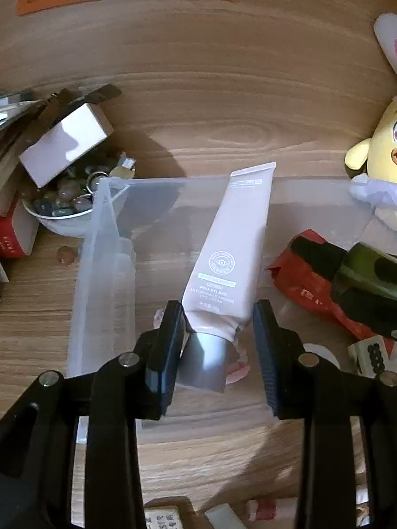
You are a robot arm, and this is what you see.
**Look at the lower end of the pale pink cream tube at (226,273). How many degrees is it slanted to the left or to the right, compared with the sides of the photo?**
To the left by 15 degrees.

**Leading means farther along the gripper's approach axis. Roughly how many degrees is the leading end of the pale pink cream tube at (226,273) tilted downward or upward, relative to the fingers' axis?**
Upward by 36 degrees.

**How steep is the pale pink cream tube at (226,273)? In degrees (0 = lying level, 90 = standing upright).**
6 degrees.

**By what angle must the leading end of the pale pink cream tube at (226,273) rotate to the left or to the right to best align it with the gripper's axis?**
Turn it to the left by 16 degrees.

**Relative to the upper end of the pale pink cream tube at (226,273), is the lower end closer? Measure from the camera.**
Yes.

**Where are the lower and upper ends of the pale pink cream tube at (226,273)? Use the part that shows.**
(195,388) and (255,157)

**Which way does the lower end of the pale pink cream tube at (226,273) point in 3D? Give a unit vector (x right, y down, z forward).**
[-0.27, 0.81, -0.52]

